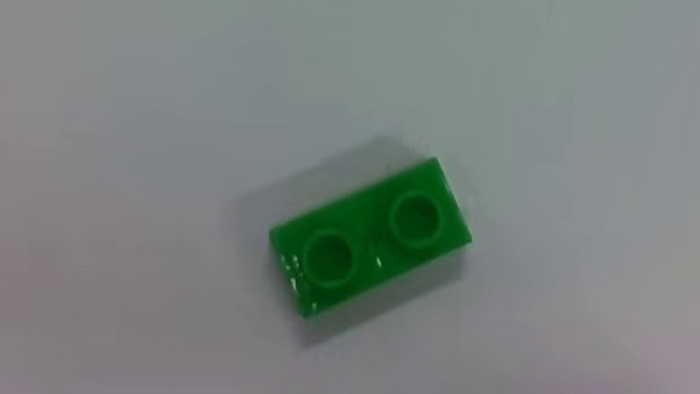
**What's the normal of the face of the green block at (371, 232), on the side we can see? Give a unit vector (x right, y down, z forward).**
(-0.05, -0.14, -0.99)

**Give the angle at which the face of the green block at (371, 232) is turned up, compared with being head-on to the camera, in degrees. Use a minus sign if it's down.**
6

